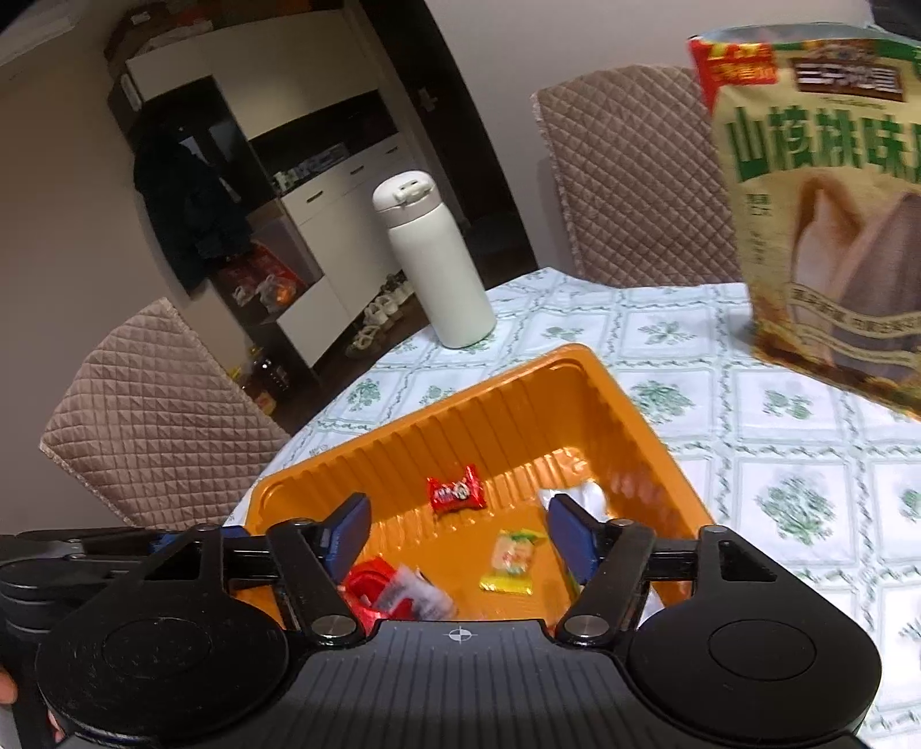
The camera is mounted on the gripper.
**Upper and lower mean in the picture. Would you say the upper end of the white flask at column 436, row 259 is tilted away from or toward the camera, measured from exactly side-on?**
toward the camera

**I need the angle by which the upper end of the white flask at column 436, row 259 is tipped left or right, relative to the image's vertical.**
26° left

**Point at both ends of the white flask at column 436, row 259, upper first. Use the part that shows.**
column 395, row 175 and column 476, row 344

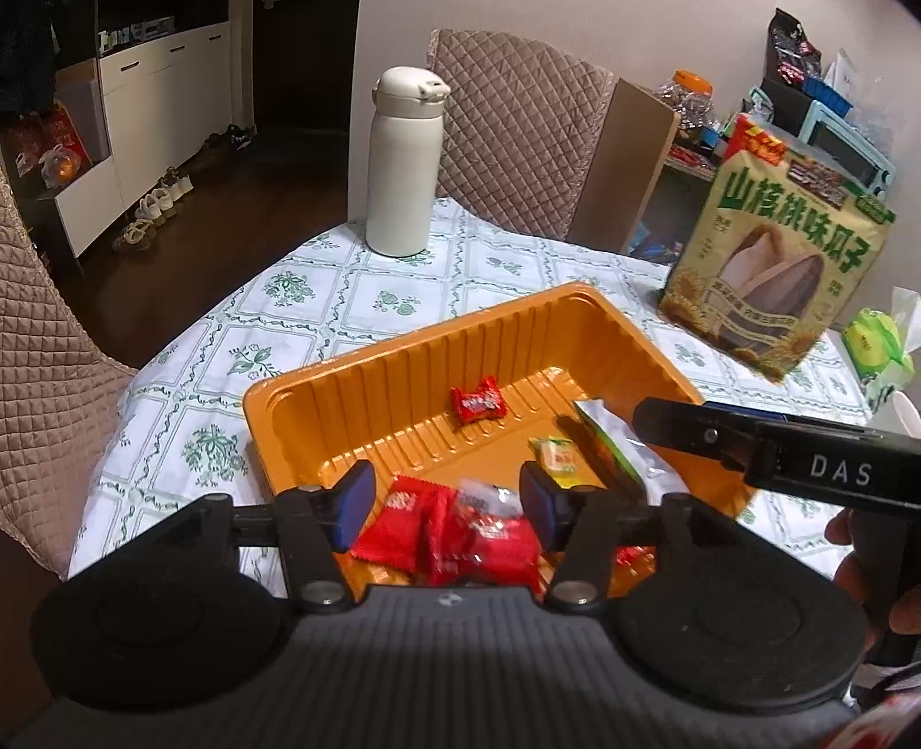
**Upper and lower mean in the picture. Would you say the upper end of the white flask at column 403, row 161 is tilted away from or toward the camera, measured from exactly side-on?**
toward the camera

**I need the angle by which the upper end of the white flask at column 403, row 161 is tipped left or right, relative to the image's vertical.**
4° right

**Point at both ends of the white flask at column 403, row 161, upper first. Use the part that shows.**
column 411, row 66 and column 396, row 257

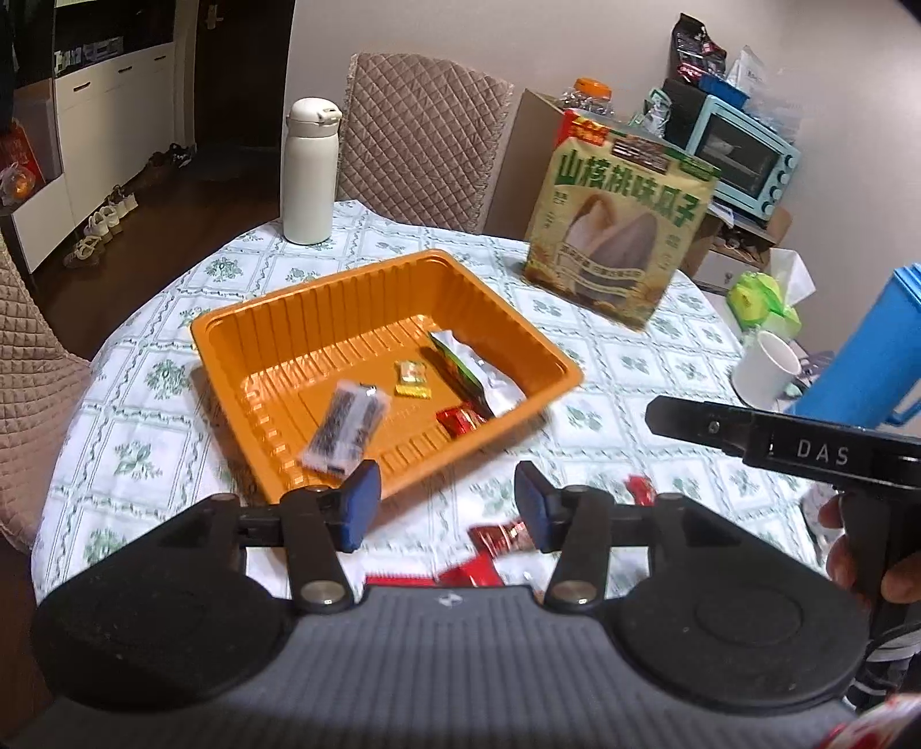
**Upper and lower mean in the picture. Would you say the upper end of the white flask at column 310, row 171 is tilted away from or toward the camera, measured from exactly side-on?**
toward the camera

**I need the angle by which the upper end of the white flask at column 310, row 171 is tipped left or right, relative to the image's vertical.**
6° right

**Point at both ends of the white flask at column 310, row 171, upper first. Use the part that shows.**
column 319, row 97 and column 305, row 245

